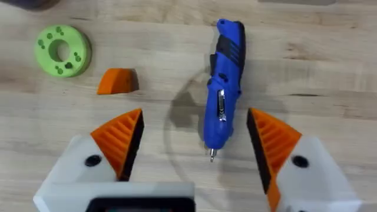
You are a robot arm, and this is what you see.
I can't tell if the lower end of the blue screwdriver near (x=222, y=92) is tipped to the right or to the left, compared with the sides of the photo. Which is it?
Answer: to the left
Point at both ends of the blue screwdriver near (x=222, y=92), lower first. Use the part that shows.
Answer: (x=211, y=161) and (x=234, y=20)
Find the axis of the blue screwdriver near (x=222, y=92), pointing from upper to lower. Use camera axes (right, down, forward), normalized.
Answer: [-0.15, 0.99, 0.05]
